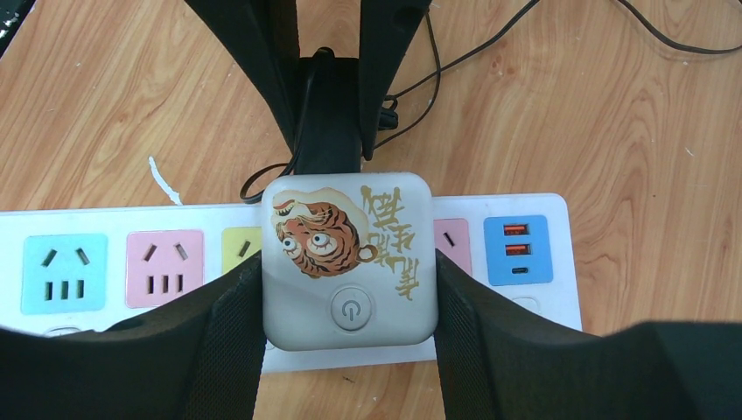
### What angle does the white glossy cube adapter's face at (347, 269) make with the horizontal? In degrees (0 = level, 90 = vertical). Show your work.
Normal (right, down, forward): (0.05, -0.15, -0.99)
Up: (0.11, -0.17, -0.98)
Result: 4 degrees

